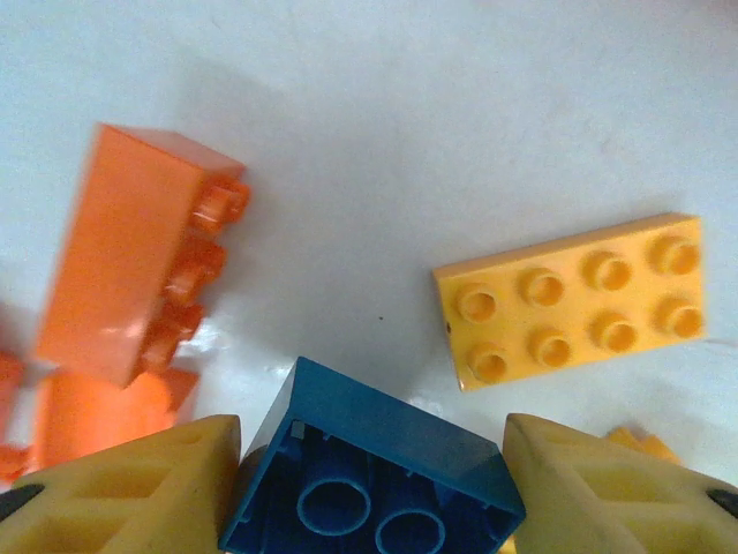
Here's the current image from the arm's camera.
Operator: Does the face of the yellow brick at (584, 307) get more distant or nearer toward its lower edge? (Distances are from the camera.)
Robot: more distant
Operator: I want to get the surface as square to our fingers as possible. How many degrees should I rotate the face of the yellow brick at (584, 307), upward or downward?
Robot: turn it 13° down
